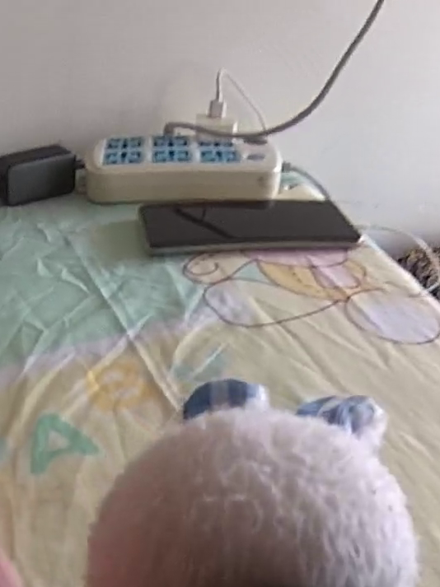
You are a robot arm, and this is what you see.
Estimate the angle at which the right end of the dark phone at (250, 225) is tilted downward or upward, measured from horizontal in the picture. 1 degree upward.
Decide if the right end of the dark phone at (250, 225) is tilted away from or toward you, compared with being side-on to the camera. Away from me.
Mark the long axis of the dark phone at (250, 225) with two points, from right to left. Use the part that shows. (361, 226) and (139, 231)
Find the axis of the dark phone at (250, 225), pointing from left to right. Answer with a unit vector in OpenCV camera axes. (0.98, -0.05, 0.20)
